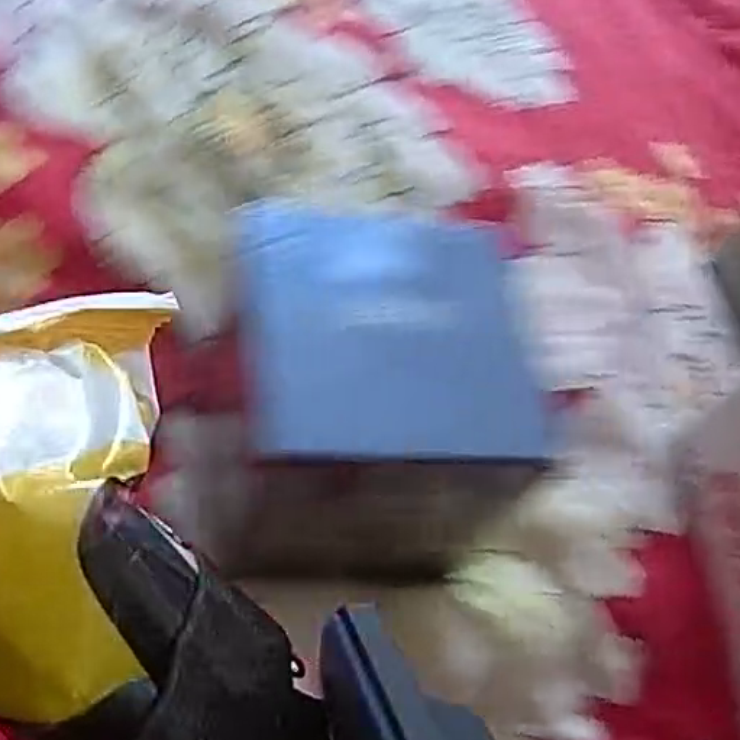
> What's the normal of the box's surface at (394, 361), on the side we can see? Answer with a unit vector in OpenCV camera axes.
(0.30, -0.54, -0.79)
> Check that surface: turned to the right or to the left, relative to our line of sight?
to the right
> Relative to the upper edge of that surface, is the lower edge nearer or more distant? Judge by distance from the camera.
nearer
